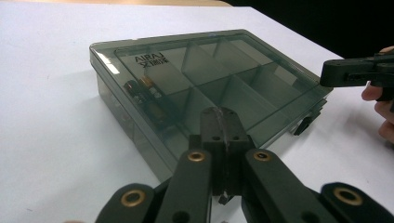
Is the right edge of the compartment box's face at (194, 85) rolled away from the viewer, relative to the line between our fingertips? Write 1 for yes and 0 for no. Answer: 1
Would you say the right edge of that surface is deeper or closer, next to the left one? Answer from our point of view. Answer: deeper
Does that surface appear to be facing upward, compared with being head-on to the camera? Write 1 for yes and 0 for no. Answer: 1
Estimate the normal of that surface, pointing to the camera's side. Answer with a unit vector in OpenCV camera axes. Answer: x=0.26, y=-0.72, z=-0.64
